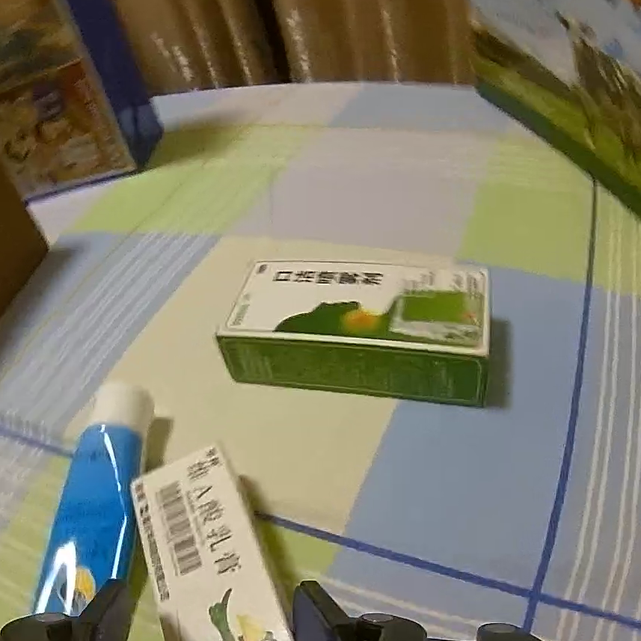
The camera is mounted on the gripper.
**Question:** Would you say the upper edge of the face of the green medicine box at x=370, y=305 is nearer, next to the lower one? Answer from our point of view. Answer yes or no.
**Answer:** no

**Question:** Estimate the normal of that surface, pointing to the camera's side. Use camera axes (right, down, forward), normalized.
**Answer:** x=-0.15, y=-0.73, z=-0.67

